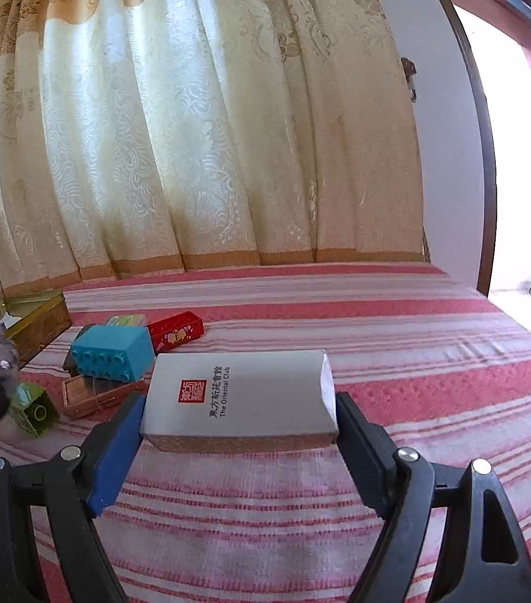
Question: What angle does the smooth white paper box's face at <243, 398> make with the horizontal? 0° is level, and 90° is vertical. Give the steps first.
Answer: Normal (right, down, forward): x=-0.07, y=-0.72, z=-0.69
Up: x=-0.05, y=-0.92, z=-0.38
Result: 21 deg

